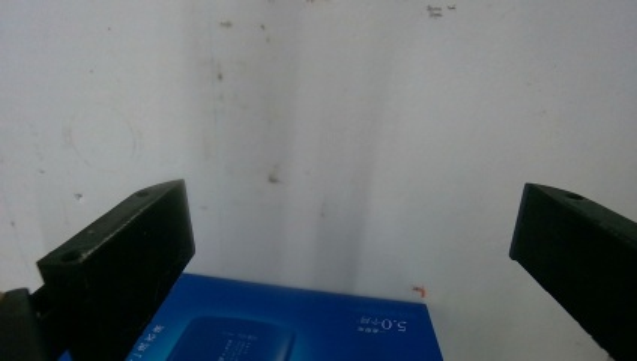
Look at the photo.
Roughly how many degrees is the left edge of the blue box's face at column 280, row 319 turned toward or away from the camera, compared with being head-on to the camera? 1 degree toward.
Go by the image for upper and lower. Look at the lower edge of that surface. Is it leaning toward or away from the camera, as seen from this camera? Toward.
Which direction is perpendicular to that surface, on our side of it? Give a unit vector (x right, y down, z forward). (0.06, -0.96, -0.29)
